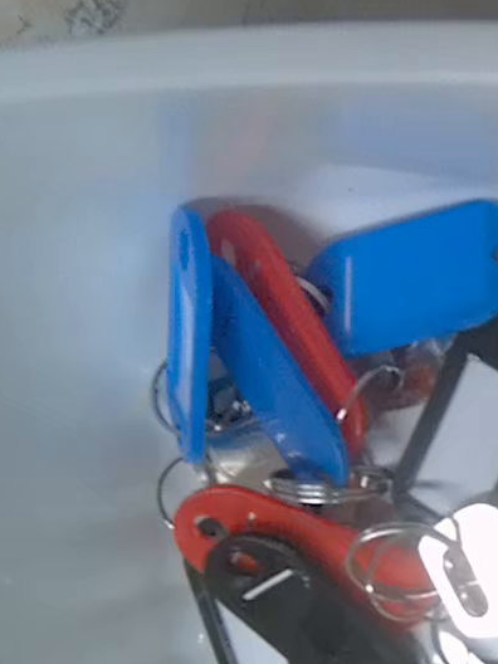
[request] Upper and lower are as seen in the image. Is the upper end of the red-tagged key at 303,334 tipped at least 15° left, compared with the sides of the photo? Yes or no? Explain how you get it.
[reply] Ends: upper 226,206; lower 372,448
Result: Yes.
